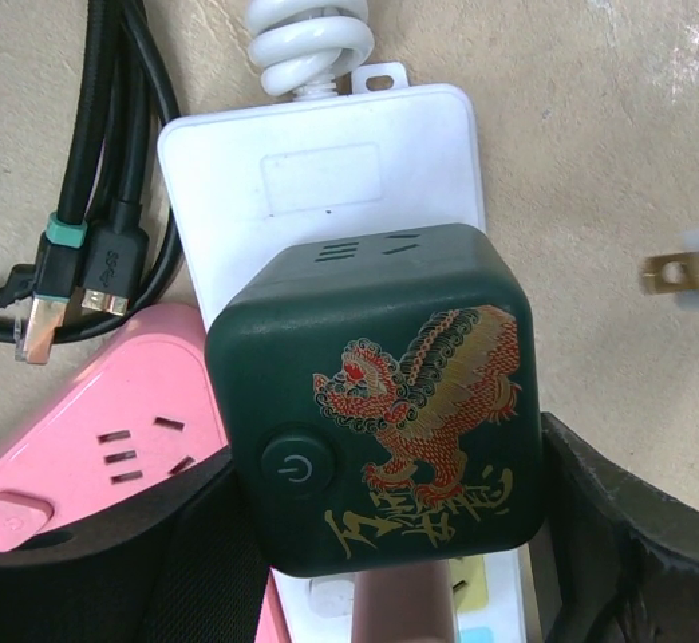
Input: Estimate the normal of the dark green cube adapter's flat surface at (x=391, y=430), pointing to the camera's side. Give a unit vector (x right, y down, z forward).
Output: x=-0.10, y=0.31, z=-0.95
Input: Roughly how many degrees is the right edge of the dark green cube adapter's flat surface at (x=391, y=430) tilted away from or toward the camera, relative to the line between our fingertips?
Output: Away from the camera by 2 deg.
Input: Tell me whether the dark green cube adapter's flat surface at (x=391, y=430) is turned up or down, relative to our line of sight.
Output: Down.
